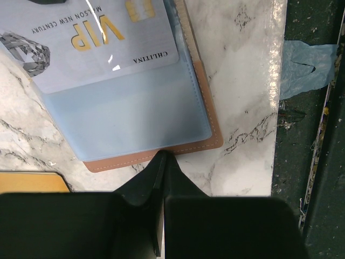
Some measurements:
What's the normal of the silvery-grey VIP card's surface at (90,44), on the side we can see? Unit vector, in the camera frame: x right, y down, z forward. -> [-0.09, 0.62, -0.78]
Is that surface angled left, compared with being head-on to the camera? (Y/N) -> Y
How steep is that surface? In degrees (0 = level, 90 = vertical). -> 6°
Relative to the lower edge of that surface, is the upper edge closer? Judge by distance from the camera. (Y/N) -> Y
